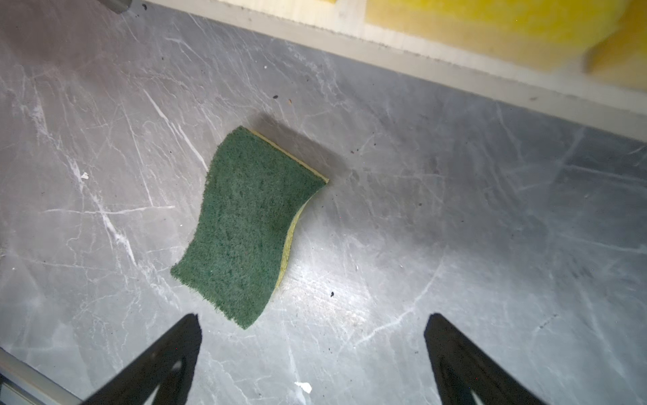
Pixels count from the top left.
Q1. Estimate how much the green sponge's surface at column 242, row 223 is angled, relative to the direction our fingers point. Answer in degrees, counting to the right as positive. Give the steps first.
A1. Normal (right, down, forward): [-0.17, 0.09, -0.98]
Fingers: [-0.04, -0.47, 0.88]
Result: -13

